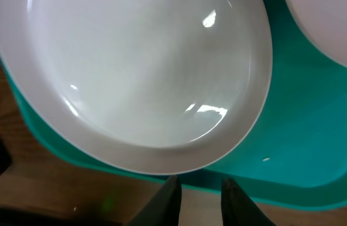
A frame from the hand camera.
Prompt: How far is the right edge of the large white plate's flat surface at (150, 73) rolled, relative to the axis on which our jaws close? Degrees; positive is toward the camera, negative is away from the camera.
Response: 9

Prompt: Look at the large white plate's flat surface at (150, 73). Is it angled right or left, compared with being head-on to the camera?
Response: left

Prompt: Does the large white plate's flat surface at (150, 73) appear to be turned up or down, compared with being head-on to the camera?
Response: down

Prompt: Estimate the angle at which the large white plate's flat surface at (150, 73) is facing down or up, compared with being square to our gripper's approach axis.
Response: 3° down

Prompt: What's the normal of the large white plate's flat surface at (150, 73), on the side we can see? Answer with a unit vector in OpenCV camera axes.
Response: x=-0.27, y=0.48, z=-0.83

